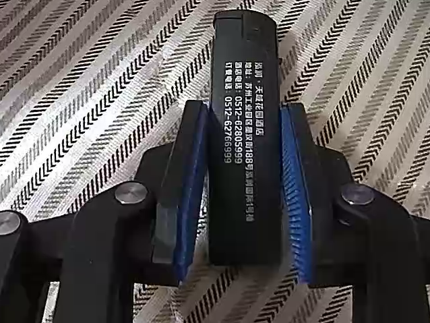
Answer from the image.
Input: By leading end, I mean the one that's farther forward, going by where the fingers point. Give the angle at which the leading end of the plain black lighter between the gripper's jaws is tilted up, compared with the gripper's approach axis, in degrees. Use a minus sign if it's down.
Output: 48
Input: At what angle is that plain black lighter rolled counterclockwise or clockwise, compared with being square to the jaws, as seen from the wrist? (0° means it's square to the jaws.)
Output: 2° counterclockwise.
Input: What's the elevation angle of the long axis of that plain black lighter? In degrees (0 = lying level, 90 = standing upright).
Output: 3°.
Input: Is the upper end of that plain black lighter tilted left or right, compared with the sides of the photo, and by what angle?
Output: 1° left.
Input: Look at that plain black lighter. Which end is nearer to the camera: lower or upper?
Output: The lower end.
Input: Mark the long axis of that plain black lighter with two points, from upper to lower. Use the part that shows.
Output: x=241, y=10 and x=247, y=265
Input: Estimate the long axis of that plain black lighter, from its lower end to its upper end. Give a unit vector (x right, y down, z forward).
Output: x=0.00, y=-0.99, z=0.11
